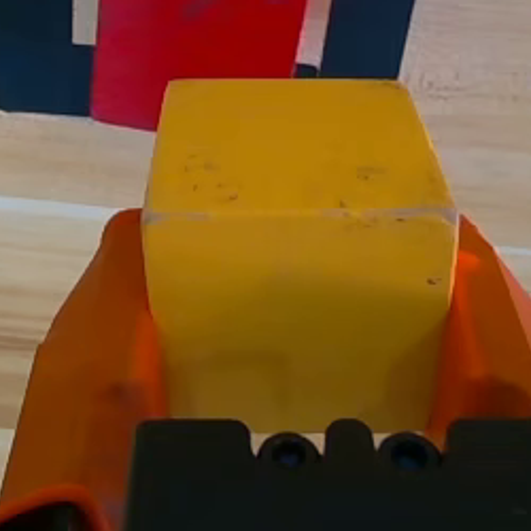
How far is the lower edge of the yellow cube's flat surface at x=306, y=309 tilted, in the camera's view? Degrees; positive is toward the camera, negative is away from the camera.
-37
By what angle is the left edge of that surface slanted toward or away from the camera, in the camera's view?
Toward by 4°.
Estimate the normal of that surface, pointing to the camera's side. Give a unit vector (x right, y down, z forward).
[0.02, 0.56, -0.83]
